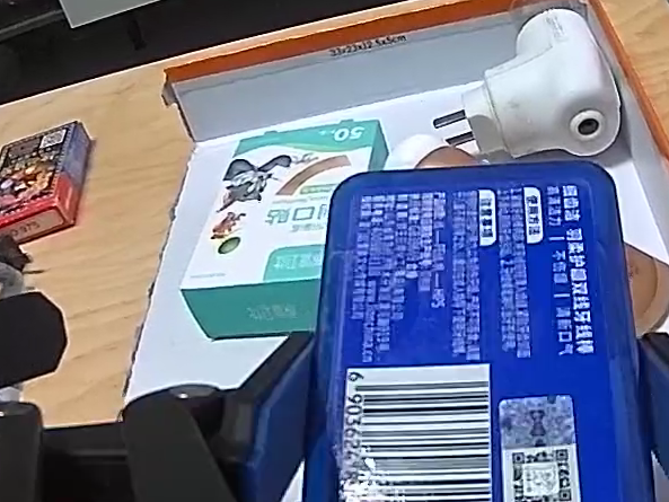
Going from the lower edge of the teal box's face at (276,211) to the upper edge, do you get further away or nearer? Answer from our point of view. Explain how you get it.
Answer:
Normal (right, down, forward): x=-0.30, y=-0.71, z=-0.64
Result: Further away
